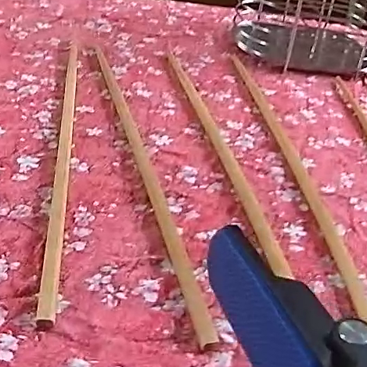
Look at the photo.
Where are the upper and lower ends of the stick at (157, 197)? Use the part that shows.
(96, 46) and (210, 349)
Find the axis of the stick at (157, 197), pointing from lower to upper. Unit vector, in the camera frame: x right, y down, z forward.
(-0.30, -0.64, 0.71)
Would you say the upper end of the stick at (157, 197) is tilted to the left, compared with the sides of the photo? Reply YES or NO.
YES
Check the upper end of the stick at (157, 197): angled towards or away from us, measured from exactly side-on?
away
